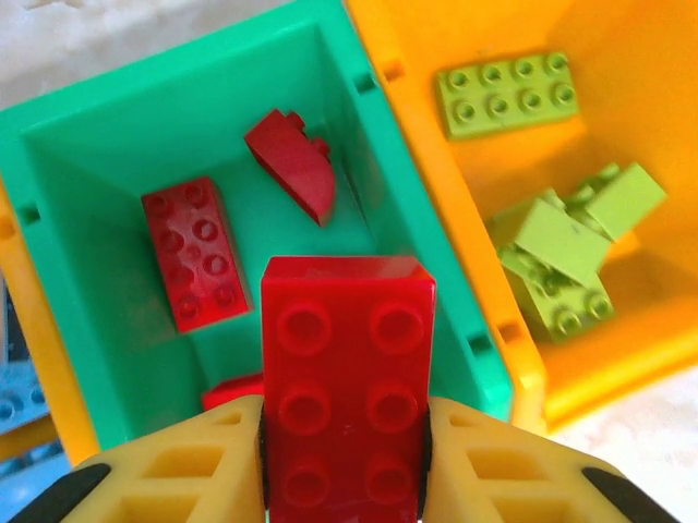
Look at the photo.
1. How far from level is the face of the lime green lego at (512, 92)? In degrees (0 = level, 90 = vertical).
3°
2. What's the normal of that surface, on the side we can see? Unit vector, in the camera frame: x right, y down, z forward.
(0.02, -0.02, -1.00)
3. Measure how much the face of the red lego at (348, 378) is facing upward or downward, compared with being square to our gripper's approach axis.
16° upward
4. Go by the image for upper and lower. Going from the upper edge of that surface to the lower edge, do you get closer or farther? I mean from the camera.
farther
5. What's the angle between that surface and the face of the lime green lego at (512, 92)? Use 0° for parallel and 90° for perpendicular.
11°
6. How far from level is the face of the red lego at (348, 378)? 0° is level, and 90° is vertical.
14°
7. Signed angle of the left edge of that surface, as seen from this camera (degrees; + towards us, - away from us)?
3
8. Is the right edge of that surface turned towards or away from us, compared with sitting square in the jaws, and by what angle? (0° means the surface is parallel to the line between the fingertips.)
2° away from us
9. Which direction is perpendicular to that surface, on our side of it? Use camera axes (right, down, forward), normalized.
(0.04, 0.17, -0.99)
